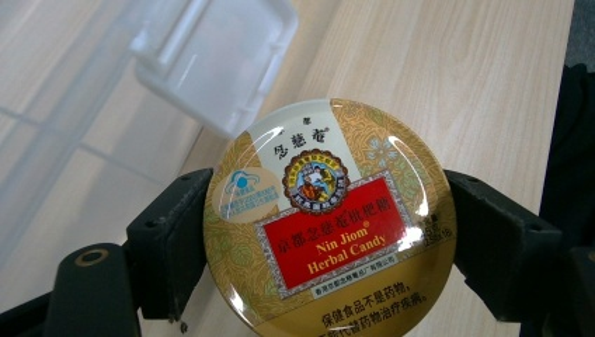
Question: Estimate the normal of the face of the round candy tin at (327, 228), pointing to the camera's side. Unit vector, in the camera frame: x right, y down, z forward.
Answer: [0.03, -0.13, -0.99]

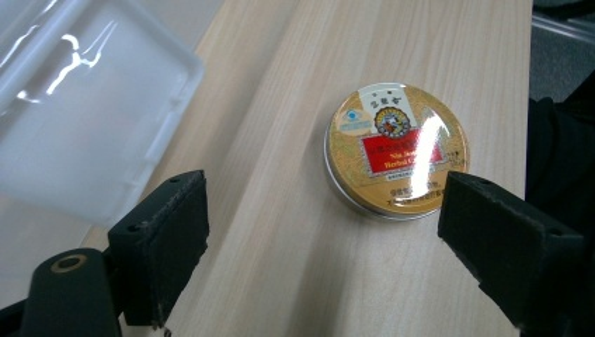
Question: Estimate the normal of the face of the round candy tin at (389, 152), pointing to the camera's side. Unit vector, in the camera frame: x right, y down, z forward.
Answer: [0.06, -0.34, -0.94]

